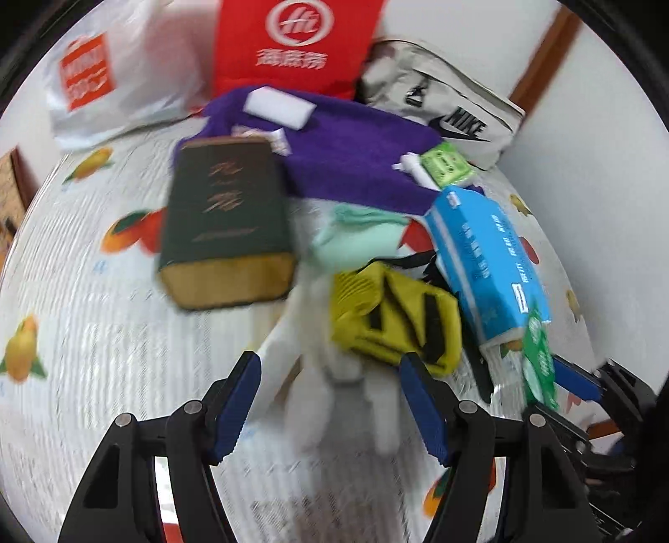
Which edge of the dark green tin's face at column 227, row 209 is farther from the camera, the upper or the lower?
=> upper
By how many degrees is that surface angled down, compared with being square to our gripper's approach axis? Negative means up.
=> -43
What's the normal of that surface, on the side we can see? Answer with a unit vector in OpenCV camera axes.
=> (0.27, -0.51, -0.82)
